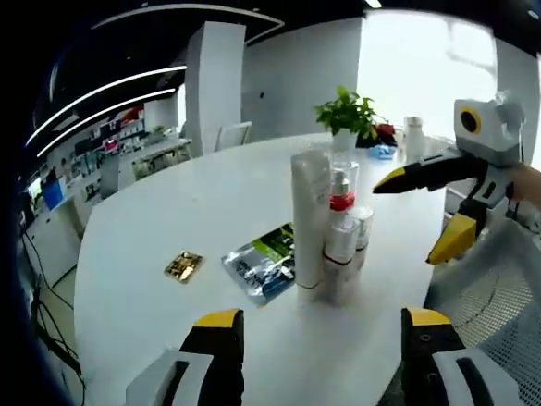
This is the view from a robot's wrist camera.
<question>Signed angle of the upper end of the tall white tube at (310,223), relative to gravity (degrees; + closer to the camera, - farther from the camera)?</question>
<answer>-4</answer>
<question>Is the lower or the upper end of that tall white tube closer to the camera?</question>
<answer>Upper</answer>
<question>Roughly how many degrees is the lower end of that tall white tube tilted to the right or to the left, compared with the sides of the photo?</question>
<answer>Left by 2°</answer>
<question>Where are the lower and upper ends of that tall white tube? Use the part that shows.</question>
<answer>(307,297) and (313,150)</answer>
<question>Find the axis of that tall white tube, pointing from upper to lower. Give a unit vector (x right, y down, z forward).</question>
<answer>(0.06, 0.91, 0.40)</answer>
